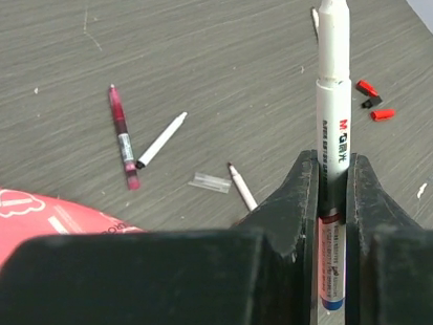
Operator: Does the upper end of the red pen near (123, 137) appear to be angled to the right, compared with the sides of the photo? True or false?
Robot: false
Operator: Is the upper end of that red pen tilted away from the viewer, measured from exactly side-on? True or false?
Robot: true
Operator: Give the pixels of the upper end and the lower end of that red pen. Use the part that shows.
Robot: (111, 84) and (135, 189)
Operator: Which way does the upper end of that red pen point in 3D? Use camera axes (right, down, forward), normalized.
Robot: x=-0.28, y=-0.91, z=0.30
